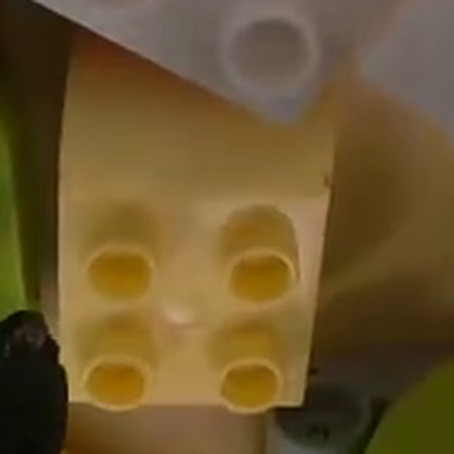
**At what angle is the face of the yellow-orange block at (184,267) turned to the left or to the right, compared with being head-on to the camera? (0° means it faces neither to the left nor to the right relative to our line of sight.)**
3° to the left.

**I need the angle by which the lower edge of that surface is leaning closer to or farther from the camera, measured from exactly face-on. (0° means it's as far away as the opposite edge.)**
34° farther from the camera.

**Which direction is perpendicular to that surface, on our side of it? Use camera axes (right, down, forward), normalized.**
(0.00, 0.52, -0.85)

